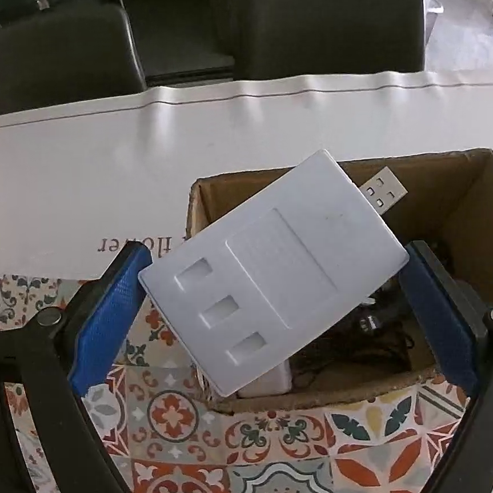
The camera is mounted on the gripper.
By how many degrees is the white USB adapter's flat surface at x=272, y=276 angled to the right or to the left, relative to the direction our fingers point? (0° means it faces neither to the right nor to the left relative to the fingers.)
0°
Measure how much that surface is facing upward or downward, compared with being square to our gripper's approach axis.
up by 37°
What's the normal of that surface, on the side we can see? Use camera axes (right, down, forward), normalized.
[-0.06, -0.10, -0.99]
